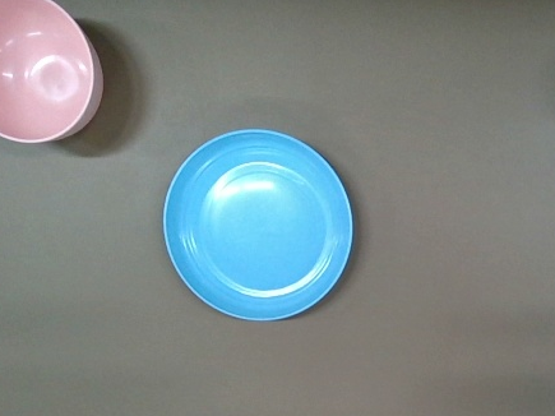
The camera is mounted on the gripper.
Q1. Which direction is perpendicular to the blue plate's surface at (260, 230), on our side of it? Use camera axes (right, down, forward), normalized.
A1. [-0.19, -0.02, -0.98]

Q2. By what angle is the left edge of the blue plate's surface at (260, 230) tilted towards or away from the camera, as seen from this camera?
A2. 13 deg away from the camera

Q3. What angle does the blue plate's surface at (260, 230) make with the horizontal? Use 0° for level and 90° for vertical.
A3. 0 deg

